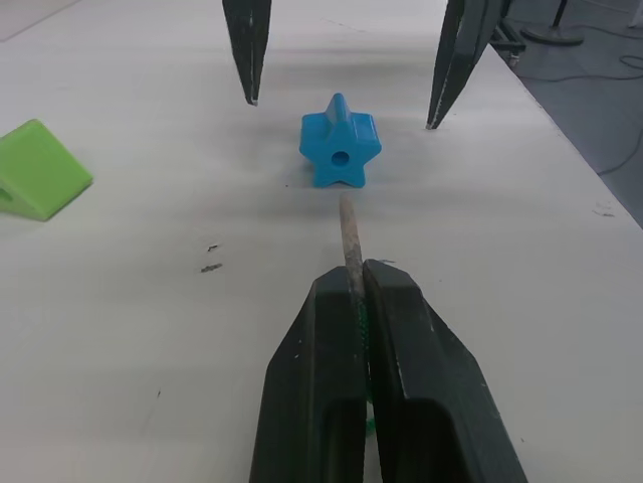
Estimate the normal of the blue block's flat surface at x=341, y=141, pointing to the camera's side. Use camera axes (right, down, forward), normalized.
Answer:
[-0.02, 0.66, -0.75]
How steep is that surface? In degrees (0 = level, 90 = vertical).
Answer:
88 degrees
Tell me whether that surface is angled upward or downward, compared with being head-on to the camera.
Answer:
Down
